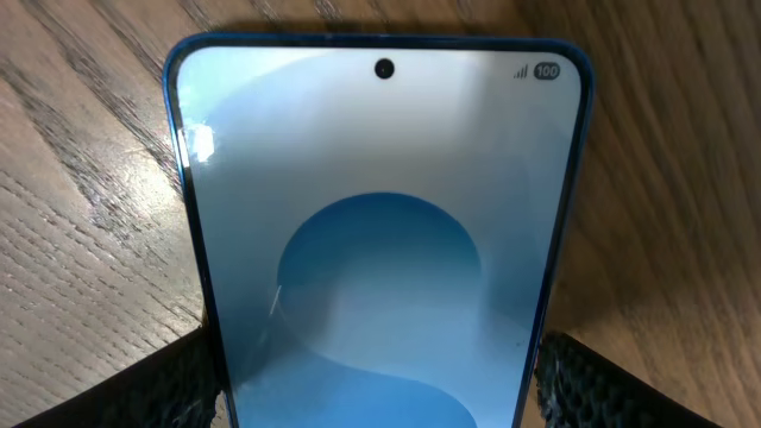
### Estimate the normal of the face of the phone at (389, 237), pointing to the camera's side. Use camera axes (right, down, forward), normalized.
(0.07, 0.36, -0.93)

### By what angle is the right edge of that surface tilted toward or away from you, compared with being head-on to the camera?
5° away.

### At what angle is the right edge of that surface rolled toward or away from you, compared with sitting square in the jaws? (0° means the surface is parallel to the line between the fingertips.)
4° away.

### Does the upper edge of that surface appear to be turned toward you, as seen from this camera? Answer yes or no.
Yes.

